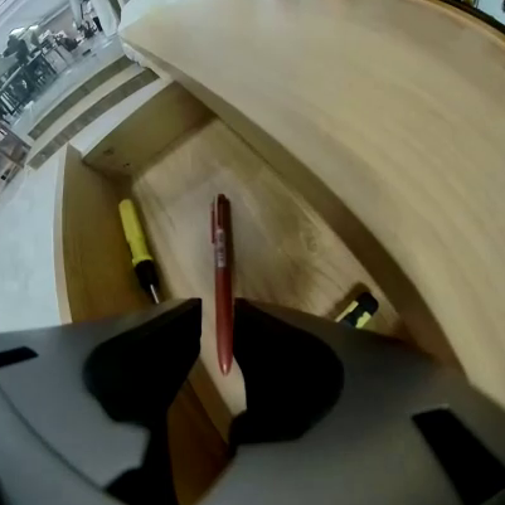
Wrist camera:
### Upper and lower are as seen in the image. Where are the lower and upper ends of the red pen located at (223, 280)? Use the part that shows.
(225, 374) and (220, 194)

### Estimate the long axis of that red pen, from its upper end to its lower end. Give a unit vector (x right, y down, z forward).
[0.07, 0.98, -0.16]

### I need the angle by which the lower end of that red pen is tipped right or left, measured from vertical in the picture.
2 deg right

